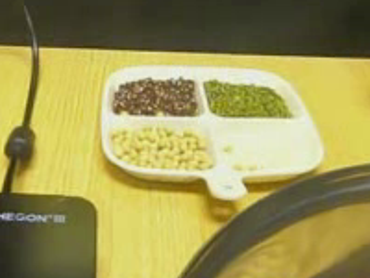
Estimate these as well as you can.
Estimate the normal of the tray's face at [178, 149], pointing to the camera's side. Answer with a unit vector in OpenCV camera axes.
[0.07, -0.83, -0.56]

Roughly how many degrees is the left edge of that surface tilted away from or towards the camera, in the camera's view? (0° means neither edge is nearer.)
towards the camera by 6°

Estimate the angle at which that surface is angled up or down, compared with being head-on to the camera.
up by 55°

